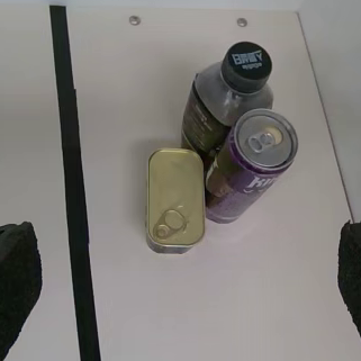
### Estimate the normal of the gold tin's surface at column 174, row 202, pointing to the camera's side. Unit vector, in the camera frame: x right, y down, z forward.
x=0.13, y=-0.33, z=-0.94

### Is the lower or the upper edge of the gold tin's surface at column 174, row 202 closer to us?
The lower edge

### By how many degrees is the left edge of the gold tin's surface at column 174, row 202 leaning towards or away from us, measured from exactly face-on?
7° towards us

